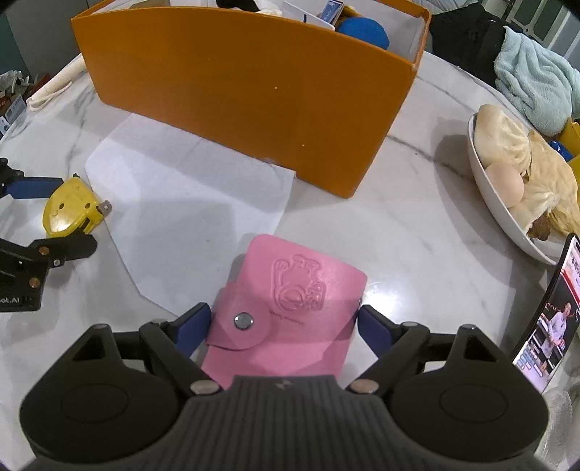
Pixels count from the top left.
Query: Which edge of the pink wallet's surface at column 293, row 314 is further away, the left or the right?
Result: Right.
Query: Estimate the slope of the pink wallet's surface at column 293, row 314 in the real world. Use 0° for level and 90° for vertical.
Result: 3°.
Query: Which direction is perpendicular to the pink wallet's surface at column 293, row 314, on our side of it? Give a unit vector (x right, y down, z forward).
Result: x=0.13, y=-0.37, z=-0.92
